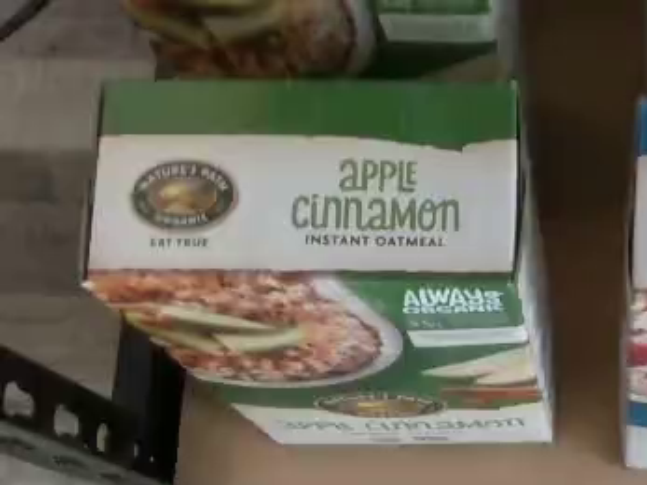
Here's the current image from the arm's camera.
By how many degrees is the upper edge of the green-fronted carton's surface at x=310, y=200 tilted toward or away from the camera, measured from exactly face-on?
away by 26 degrees
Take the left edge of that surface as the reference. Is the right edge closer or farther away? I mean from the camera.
closer
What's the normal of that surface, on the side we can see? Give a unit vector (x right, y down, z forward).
x=-0.23, y=-0.40, z=-0.89
